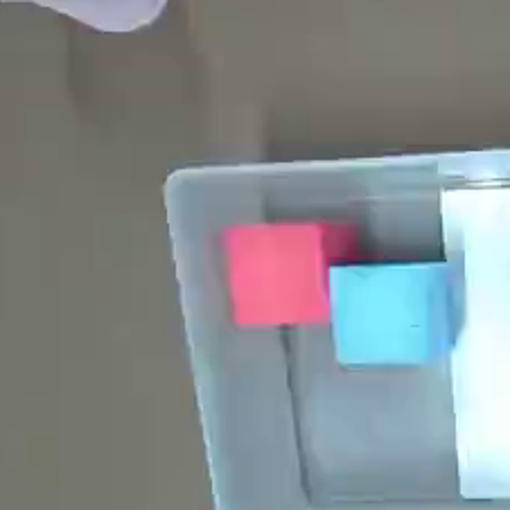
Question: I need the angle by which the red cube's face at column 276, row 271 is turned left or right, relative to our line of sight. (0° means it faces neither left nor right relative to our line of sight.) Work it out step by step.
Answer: Normal (right, down, forward): (-0.39, 0.05, -0.92)
Result: left by 22 degrees

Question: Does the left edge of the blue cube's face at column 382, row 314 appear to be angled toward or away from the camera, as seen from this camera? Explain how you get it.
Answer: Normal (right, down, forward): (-0.38, 0.03, -0.92)
Result: away from the camera

